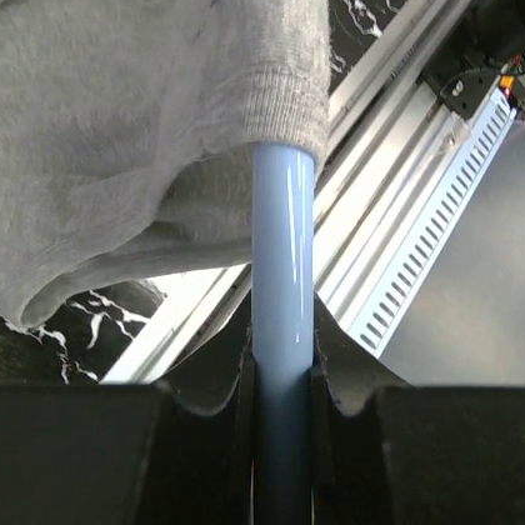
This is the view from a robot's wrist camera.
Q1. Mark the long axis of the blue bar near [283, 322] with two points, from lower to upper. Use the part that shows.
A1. [284, 524] and [281, 144]

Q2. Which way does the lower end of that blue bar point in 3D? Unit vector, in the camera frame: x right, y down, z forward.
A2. [0.01, 1.00, -0.02]

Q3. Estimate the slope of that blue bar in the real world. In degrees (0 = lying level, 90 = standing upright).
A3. 2 deg

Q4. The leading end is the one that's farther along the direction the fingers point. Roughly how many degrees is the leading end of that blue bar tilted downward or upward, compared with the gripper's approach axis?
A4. Up by 35 deg

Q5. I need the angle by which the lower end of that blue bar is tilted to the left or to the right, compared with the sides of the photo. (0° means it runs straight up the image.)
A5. 0 deg

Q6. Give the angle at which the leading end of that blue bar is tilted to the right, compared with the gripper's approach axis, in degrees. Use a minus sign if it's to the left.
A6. -1

